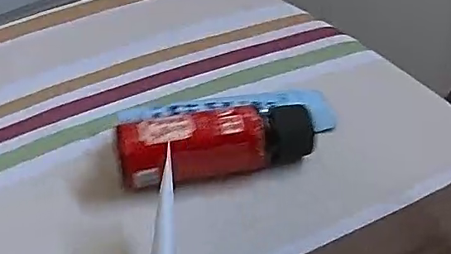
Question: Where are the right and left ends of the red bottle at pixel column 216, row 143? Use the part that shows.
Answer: column 314, row 132 and column 117, row 156

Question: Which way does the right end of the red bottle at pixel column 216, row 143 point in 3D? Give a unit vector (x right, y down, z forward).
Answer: [0.97, -0.12, 0.21]

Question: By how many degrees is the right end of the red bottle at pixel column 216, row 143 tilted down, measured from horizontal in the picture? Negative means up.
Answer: -7

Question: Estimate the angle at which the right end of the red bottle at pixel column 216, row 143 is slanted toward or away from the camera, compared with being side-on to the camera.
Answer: 11° away from the camera

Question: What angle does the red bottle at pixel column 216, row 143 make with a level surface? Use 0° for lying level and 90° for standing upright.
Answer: 3°

